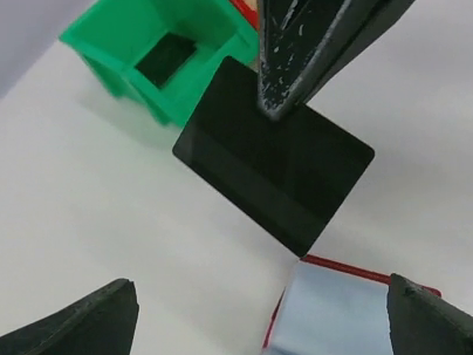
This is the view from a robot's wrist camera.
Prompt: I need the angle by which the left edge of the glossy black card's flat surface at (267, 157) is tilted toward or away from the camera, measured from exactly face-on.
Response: away by 23°

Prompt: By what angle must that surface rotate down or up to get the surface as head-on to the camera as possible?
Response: turn it down by 10°

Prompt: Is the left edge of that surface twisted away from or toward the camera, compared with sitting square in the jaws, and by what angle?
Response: away by 23°

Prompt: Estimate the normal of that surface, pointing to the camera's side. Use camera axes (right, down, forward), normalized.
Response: (-0.45, -0.11, -0.88)

